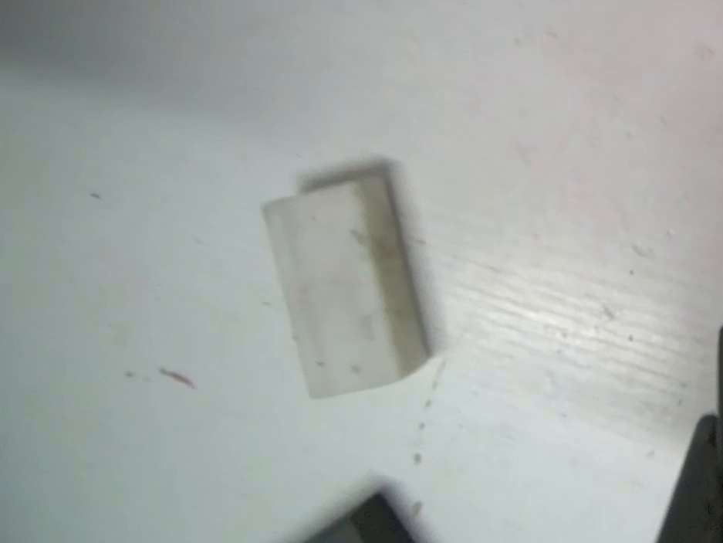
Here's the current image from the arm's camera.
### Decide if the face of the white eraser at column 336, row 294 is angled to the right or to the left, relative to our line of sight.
Left.

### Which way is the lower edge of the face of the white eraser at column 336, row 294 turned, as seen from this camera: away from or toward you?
Away.

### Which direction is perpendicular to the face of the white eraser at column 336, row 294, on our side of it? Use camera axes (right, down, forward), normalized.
[-0.62, 0.23, -0.75]

